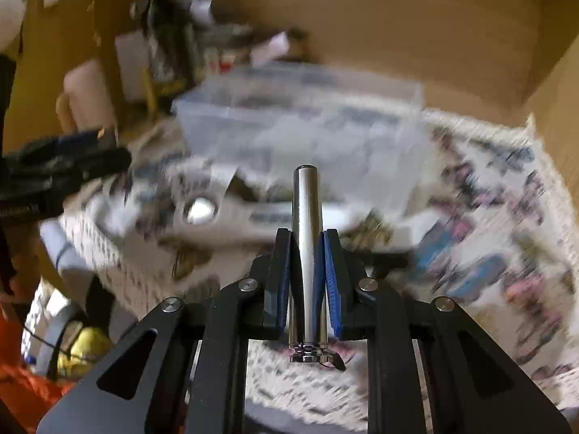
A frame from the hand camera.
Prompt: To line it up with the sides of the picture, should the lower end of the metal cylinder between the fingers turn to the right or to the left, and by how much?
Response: Turn it left by 1°

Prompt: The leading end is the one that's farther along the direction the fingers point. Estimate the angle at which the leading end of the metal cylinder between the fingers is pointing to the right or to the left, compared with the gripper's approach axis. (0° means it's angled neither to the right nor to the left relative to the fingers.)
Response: Left by 1°

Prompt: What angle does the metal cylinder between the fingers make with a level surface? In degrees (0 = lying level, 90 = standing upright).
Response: 9°

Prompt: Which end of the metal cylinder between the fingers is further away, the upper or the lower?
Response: Upper

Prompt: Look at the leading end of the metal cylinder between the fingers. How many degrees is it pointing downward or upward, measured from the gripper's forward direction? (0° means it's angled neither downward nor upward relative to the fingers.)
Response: Up by 35°

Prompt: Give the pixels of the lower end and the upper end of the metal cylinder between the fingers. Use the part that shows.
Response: (309,360) and (305,165)

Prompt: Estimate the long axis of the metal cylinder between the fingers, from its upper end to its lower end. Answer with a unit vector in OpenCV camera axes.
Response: [-0.02, 0.86, -0.52]

